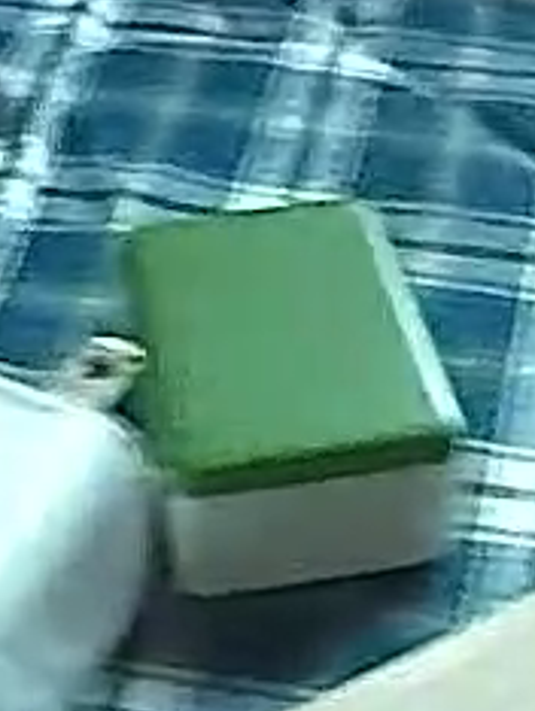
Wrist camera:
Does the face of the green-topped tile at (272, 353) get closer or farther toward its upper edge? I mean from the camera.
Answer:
farther
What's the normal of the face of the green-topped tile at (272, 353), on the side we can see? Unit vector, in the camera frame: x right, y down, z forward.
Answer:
(-0.01, -0.71, -0.70)
